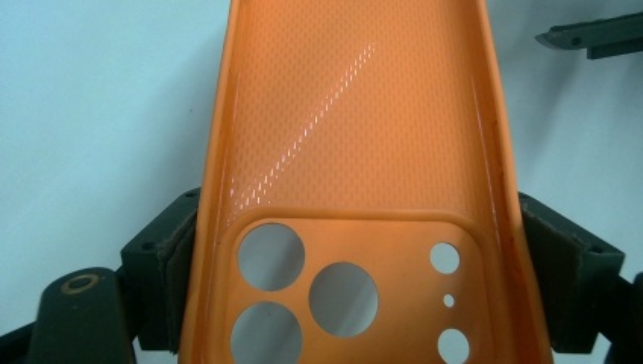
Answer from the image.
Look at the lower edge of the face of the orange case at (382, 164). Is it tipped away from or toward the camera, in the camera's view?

toward the camera

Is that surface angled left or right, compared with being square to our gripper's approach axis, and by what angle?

3° right

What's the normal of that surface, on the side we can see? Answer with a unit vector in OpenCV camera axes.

(0.04, -0.36, -0.93)

